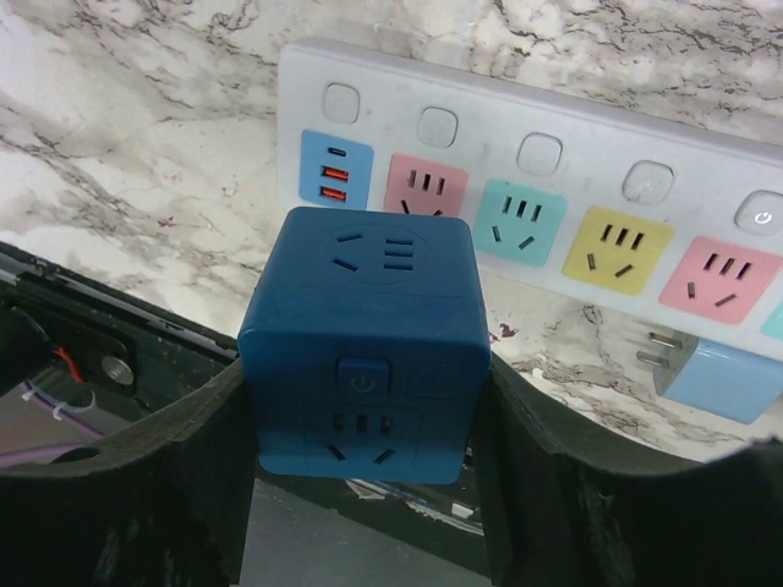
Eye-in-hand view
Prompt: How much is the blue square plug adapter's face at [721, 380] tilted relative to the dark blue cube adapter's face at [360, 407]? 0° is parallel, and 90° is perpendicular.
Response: 17 deg.

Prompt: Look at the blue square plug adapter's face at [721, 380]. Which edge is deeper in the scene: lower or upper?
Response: The lower edge.

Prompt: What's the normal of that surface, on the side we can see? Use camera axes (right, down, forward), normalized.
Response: (-0.32, 0.51, -0.80)

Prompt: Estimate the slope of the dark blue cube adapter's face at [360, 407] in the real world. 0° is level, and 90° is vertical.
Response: 15 deg.

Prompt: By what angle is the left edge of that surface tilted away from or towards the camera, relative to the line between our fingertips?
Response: 1 deg away from the camera.

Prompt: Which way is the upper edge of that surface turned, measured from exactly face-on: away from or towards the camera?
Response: Towards the camera.

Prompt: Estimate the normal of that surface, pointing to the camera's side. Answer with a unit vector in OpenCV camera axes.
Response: (-0.03, 0.55, -0.84)

